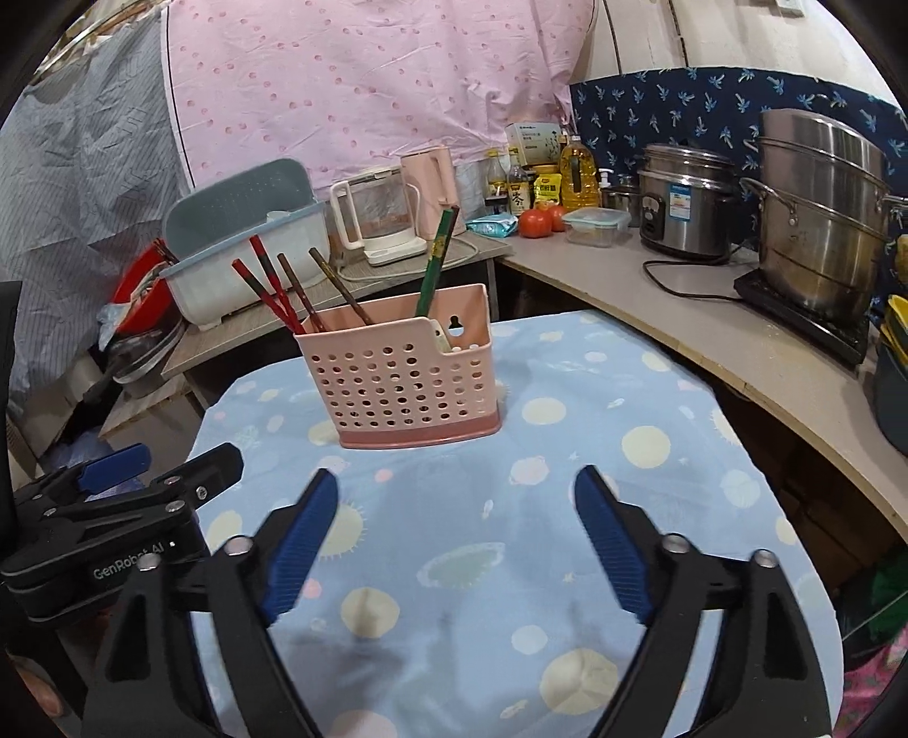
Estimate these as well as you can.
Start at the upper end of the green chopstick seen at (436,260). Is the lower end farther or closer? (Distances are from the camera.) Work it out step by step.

Ends: lower (420,317); upper (452,204)
Axis, upper to lower (right, down, forward): x=-0.27, y=0.72, z=0.64
Result: Farther.

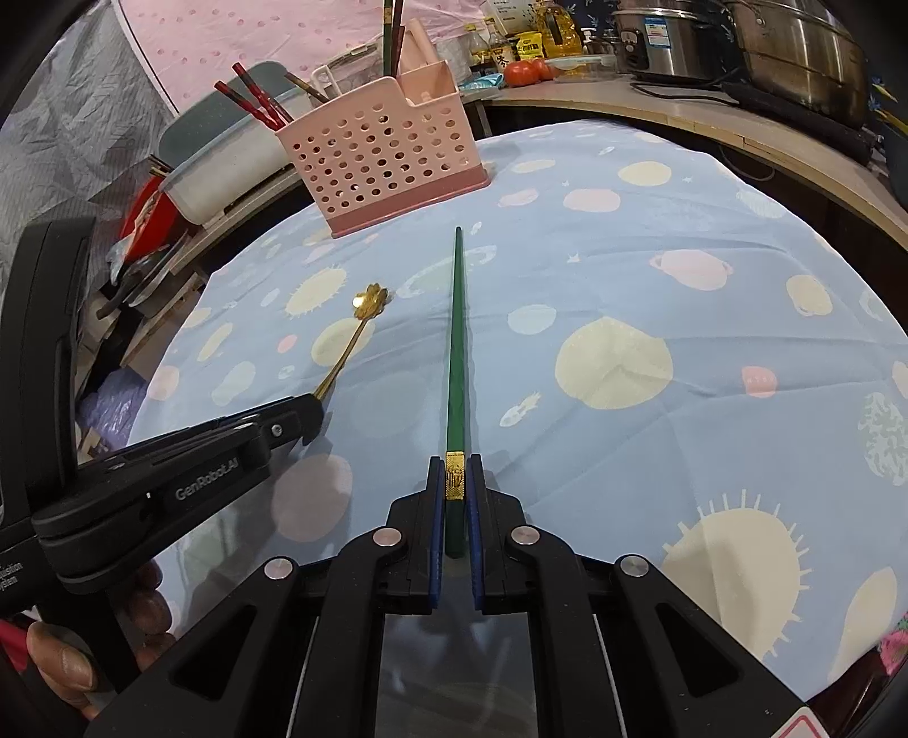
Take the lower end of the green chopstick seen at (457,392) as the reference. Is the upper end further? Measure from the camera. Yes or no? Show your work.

Ends: upper (459,226); lower (455,557)
Axis, lower to upper (right, down, forward): x=0.02, y=-0.72, z=0.70
Result: Yes.

